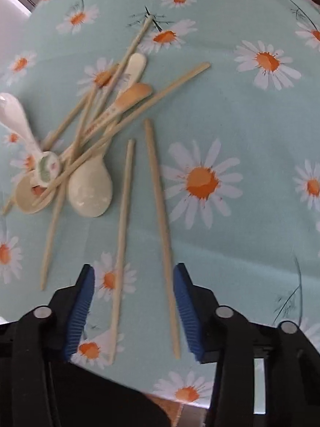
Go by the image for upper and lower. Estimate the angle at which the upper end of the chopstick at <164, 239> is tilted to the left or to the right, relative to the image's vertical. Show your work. Ends: upper <146, 119>; lower <176, 359>
Result: 7° left
